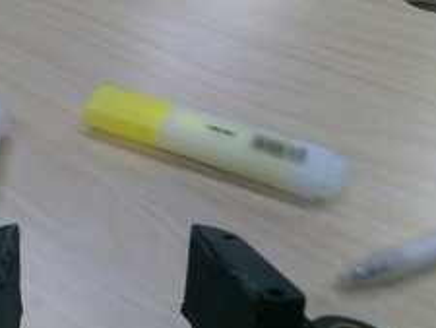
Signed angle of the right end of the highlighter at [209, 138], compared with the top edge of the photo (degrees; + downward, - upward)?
18
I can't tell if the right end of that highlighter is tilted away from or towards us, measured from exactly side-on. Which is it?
Towards us.
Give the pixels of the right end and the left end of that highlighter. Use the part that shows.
[345, 184] and [88, 99]
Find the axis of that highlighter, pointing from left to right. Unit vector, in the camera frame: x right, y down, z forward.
x=0.93, y=0.36, z=-0.12
